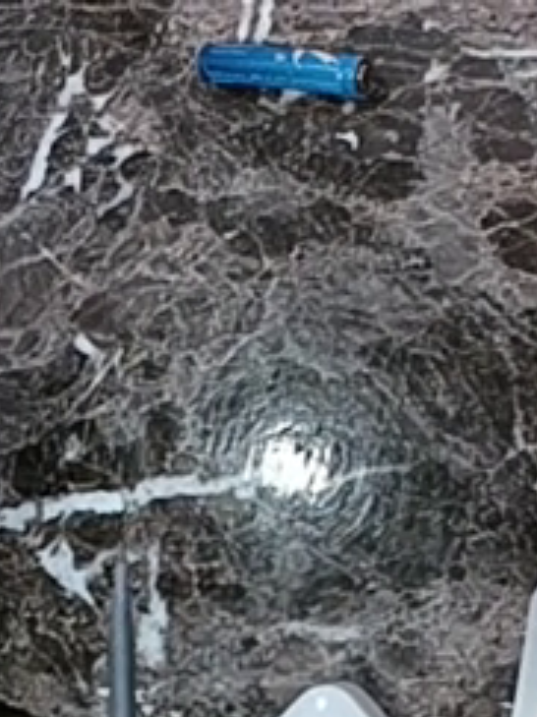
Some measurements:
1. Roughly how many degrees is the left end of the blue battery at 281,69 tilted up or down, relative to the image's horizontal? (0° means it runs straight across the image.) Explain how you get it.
Ends: left 198,63; right 365,78
Result: up by 5°
